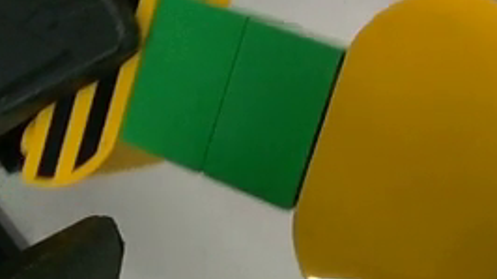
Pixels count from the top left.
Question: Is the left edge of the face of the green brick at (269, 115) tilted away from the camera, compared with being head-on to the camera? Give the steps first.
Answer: Normal (right, down, forward): [-0.37, 0.11, -0.92]
Result: Yep.

